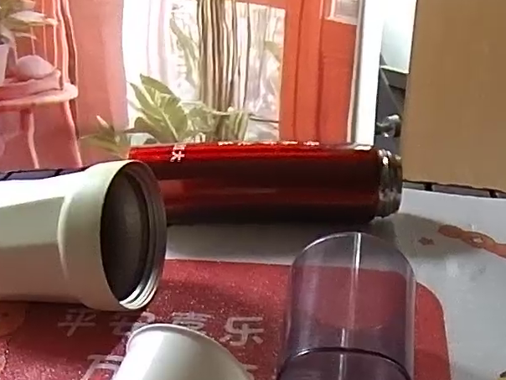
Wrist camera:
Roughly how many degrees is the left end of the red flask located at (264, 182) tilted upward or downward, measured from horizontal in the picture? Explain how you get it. Ends: left (128, 185); right (401, 189)
Result: upward by 1 deg
